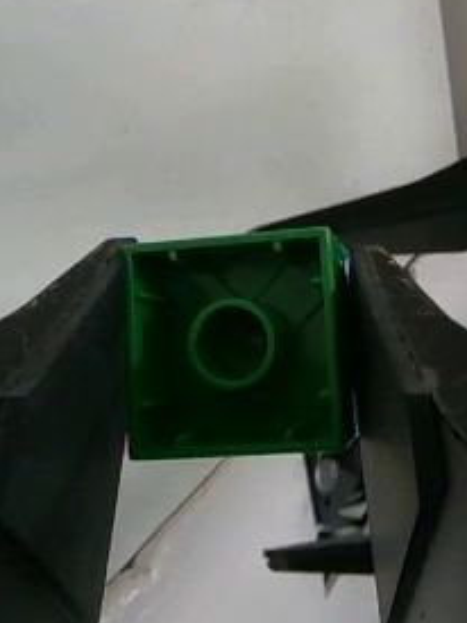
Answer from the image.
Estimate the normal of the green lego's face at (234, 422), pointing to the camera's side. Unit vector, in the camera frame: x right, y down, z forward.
[-0.15, -0.05, -0.99]

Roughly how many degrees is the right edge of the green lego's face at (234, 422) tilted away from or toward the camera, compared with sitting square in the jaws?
toward by 5 degrees

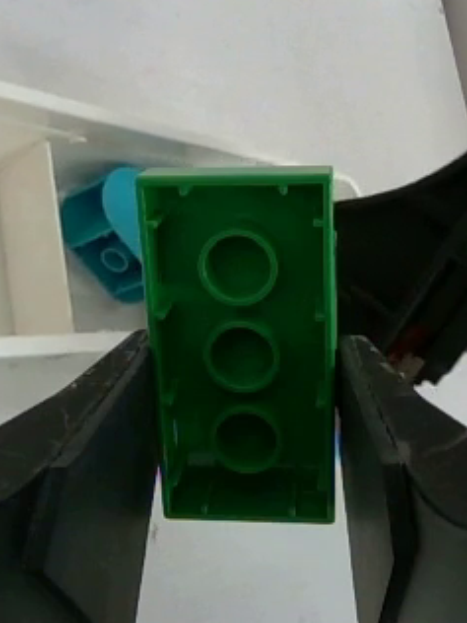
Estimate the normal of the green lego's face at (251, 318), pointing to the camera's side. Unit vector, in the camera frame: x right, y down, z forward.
[-0.16, 0.25, -0.95]

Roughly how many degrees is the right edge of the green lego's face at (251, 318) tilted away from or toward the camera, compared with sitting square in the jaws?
toward by 5 degrees

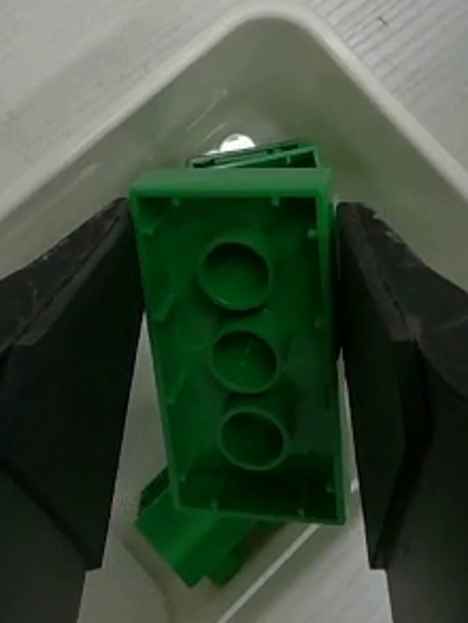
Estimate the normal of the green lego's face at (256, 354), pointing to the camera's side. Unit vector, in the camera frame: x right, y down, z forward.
[-0.24, 0.47, -0.85]

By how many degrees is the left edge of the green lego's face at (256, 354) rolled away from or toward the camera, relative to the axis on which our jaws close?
away by 10 degrees

